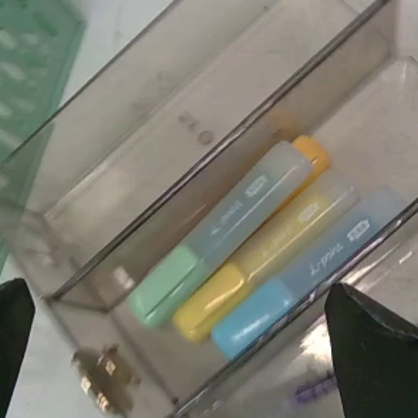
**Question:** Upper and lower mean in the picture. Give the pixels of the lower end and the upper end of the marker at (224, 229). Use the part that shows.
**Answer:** (136, 317) and (313, 140)

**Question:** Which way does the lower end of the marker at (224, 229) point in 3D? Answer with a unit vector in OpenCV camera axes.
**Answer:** x=-0.71, y=0.71, z=-0.05

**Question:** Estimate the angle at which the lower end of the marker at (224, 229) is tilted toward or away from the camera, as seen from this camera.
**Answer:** 3° toward the camera.

